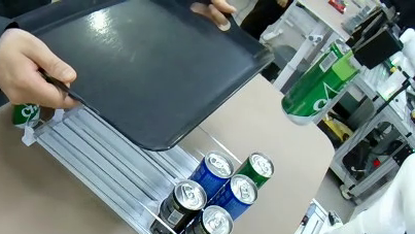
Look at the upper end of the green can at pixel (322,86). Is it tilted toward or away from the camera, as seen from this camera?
Toward

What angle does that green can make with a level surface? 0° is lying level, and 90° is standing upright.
87°

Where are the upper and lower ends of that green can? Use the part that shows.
(353,52) and (291,120)

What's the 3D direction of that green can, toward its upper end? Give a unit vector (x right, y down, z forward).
(0.48, -0.66, -0.57)

